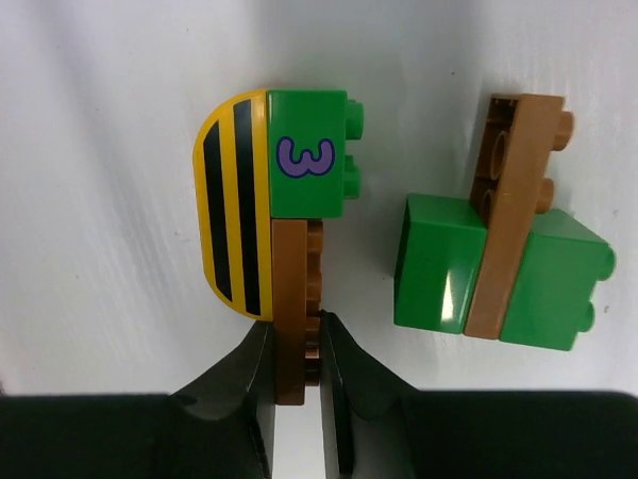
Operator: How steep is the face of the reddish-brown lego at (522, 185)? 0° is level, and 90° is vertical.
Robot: 5°
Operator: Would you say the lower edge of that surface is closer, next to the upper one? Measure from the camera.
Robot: Nope
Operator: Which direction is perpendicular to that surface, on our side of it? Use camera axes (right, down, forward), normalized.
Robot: (-0.21, 0.26, -0.94)
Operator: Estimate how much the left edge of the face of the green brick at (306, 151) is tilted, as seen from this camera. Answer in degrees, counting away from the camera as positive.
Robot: -2
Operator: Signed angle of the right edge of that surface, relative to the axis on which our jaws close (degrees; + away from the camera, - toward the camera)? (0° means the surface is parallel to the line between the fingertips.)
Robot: 1
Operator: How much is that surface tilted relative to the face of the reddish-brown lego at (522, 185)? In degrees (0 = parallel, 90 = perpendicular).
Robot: 16°
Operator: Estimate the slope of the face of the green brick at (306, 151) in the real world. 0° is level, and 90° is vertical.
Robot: 13°
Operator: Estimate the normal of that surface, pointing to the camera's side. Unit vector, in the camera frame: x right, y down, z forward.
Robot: (0.06, 0.33, -0.94)
